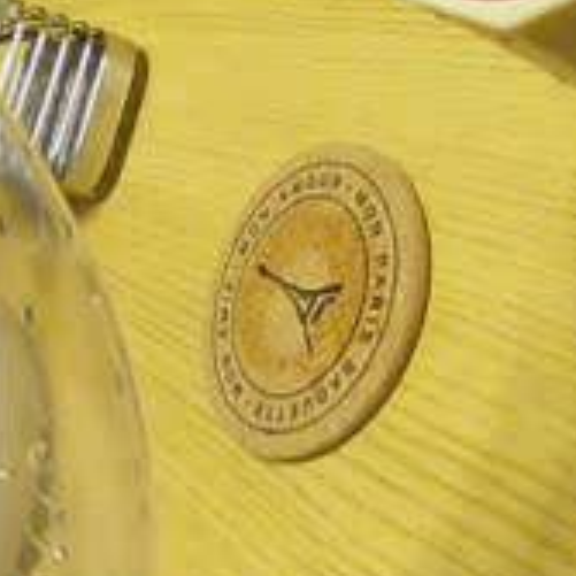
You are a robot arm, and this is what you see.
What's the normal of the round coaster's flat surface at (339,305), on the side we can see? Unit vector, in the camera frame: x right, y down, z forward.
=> [-0.76, -0.32, -0.56]
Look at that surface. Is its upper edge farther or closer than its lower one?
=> farther
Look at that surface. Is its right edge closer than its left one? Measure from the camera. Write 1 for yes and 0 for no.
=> 1
